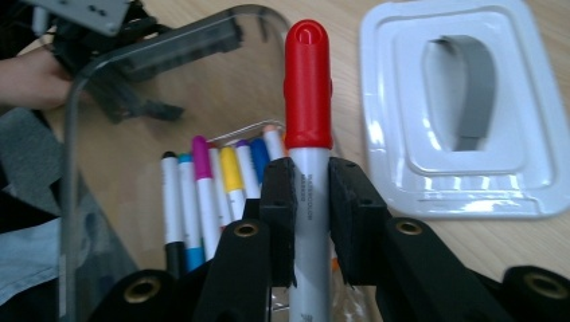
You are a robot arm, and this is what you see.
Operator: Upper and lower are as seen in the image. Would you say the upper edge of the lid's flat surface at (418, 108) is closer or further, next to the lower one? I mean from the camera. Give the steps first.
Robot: Normal (right, down, forward): [-0.17, -0.33, -0.93]
Result: Further
